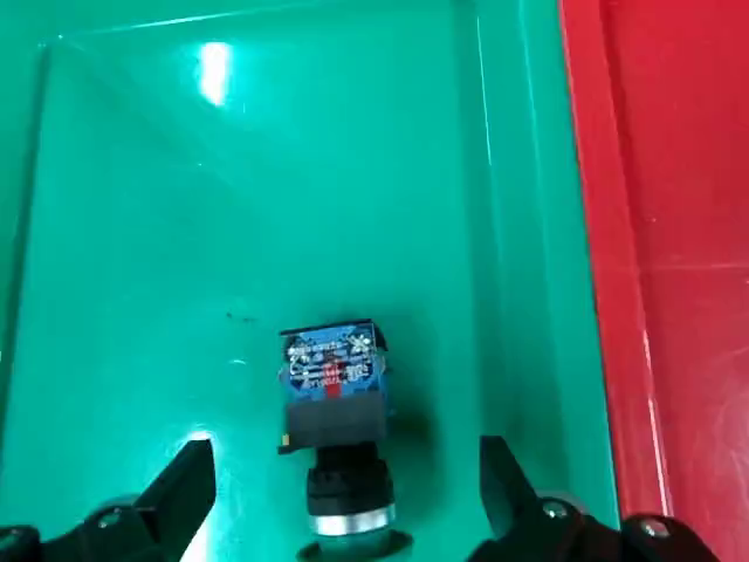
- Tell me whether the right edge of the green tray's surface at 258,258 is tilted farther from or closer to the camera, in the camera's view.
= Closer to the camera
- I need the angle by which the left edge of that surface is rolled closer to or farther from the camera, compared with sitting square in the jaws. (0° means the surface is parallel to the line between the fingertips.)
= Farther from the camera by 7°
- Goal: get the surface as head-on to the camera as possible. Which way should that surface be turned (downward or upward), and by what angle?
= Turn it downward by 14°
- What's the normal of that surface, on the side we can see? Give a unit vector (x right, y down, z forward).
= [-0.13, -0.18, -0.97]
